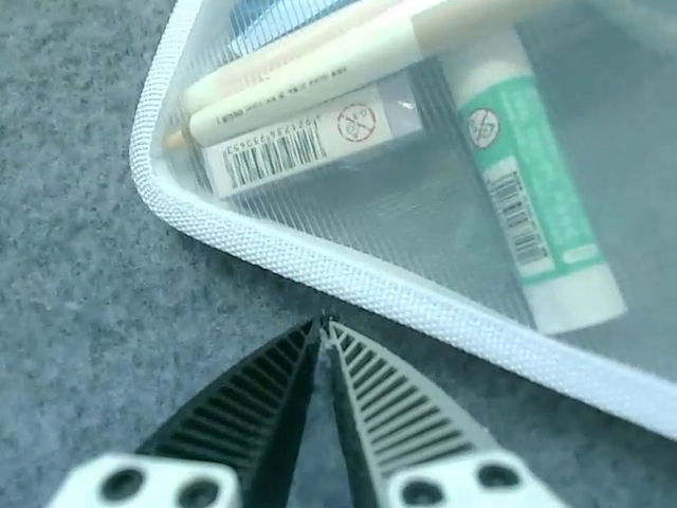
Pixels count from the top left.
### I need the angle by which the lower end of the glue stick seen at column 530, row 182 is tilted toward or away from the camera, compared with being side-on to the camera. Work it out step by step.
Ends: lower column 585, row 327; upper column 476, row 36
Axis, upper to lower (right, down, forward): (0.30, 0.95, -0.12)
Result: 8° toward.

